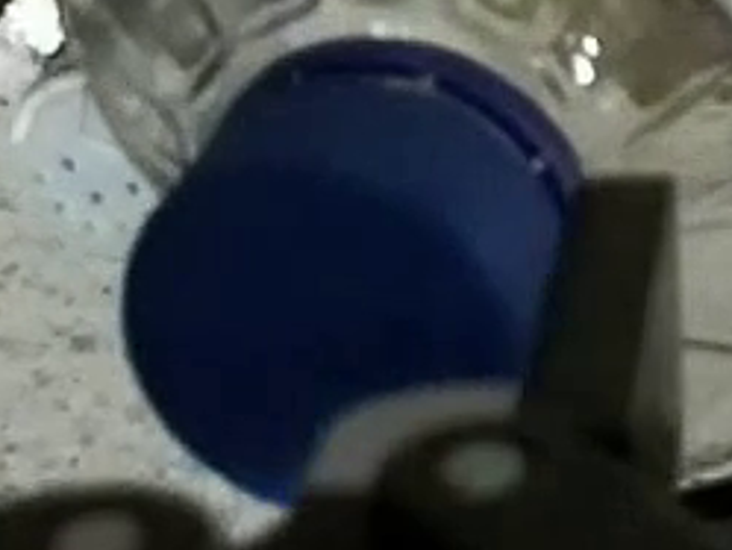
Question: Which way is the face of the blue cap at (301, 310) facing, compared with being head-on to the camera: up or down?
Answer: Down.

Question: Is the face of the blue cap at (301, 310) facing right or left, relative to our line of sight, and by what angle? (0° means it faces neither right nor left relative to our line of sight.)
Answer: Left by 22 degrees.

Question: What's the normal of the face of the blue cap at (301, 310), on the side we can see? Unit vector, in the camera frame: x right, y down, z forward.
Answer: (-0.32, 0.41, -0.86)

